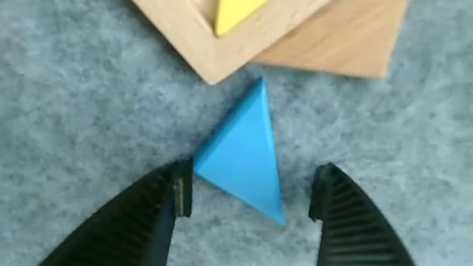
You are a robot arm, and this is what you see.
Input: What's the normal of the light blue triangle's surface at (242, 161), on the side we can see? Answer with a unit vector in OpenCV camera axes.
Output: x=-0.05, y=0.41, z=-0.91
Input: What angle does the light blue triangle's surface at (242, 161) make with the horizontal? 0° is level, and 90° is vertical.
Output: 7 degrees
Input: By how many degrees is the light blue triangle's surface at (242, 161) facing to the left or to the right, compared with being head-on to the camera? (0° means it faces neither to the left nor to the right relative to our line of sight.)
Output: to the left by 2 degrees
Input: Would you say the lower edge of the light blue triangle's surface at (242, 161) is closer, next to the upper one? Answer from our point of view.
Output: no
